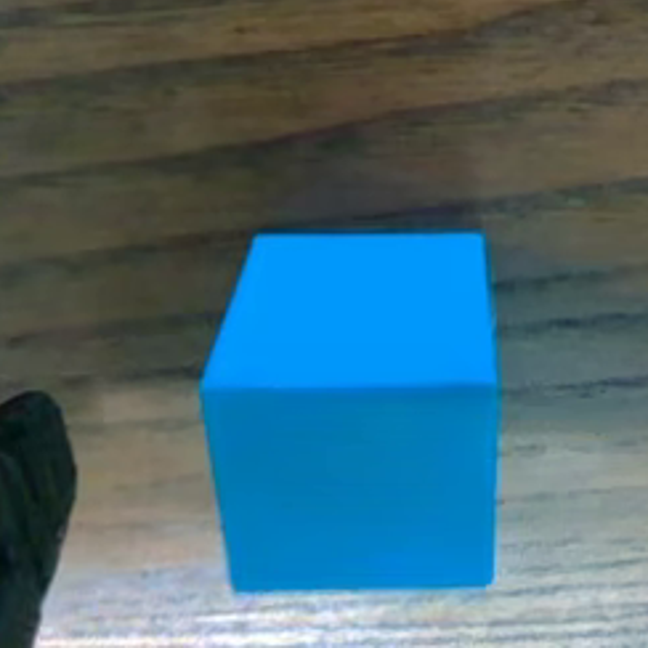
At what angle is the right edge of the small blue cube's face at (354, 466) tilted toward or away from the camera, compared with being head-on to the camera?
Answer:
6 degrees toward.
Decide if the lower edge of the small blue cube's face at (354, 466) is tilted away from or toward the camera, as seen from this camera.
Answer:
Away.
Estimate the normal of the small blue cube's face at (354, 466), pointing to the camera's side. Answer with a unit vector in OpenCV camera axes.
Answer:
(-0.11, 0.53, -0.84)
